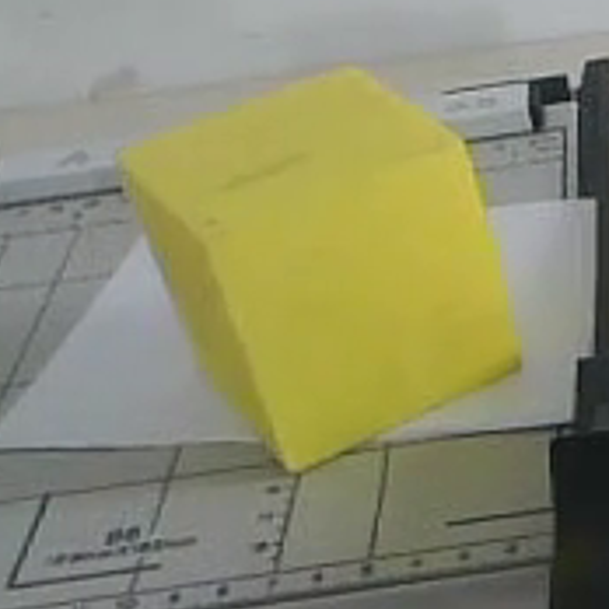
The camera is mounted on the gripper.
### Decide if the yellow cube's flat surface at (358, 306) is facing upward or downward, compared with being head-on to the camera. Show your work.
Normal (right, down, forward): (0.35, 0.40, -0.85)
Result: downward

